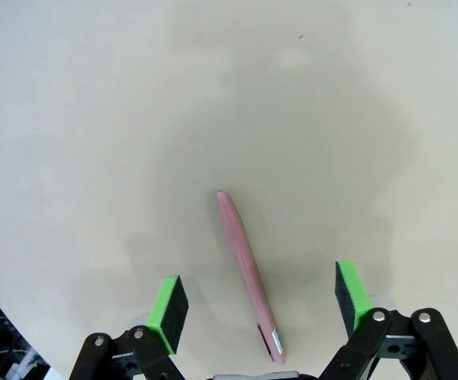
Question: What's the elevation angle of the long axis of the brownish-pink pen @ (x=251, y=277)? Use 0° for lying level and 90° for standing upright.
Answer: 1 degree

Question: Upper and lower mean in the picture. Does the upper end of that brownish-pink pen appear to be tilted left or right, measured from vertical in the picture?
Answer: Left

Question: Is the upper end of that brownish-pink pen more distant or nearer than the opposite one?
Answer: Nearer

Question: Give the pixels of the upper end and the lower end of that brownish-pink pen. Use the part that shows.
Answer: (x=222, y=190) and (x=281, y=363)

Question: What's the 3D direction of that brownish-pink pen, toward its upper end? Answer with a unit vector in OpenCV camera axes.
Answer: [-0.28, -0.91, -0.32]

